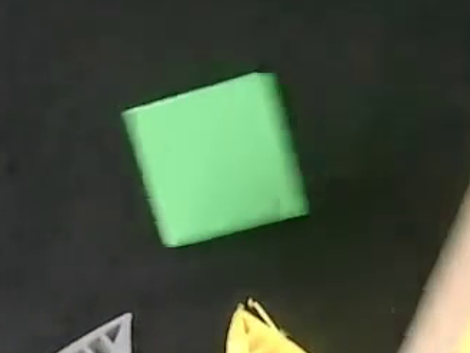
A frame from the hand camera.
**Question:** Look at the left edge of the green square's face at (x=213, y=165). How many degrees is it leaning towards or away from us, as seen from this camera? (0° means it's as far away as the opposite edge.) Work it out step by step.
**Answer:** Normal (right, down, forward): x=0.06, y=0.08, z=-0.99
Result: 2° towards

